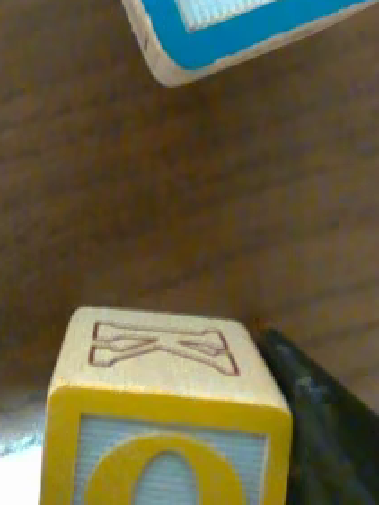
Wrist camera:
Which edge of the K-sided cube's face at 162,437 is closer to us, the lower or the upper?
The upper edge.
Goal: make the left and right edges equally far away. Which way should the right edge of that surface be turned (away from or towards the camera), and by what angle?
Turn it towards the camera by 5 degrees.
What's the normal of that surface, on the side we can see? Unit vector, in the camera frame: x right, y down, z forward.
x=0.14, y=0.19, z=-0.97
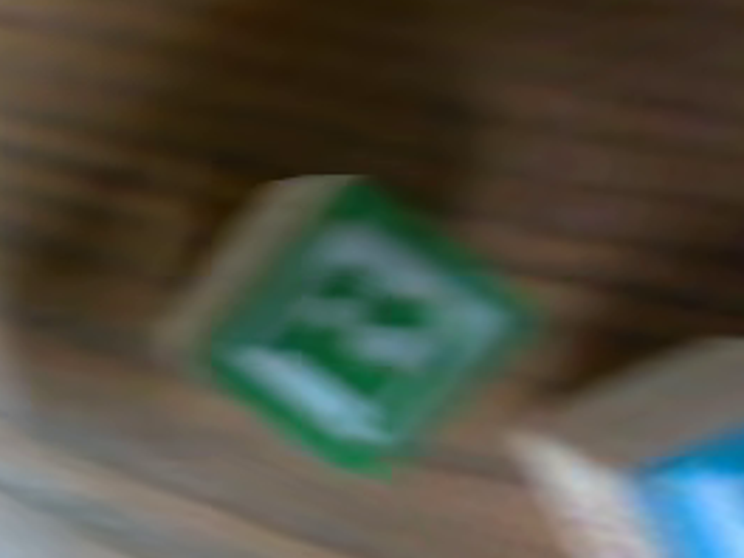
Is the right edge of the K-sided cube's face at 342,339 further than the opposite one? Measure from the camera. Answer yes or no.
Yes.
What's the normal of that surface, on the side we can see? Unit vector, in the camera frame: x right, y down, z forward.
x=0.29, y=0.05, z=-0.96
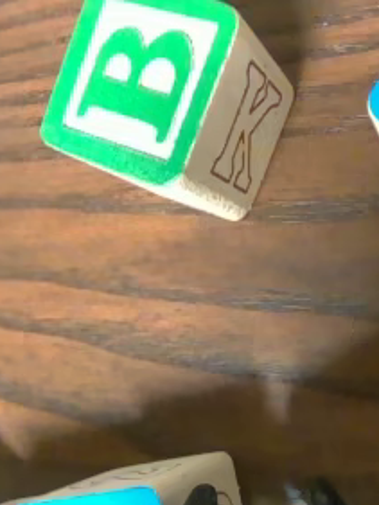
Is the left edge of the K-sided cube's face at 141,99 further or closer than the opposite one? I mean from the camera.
Further.
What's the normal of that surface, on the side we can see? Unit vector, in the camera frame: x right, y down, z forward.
x=-0.45, y=-0.14, z=-0.88
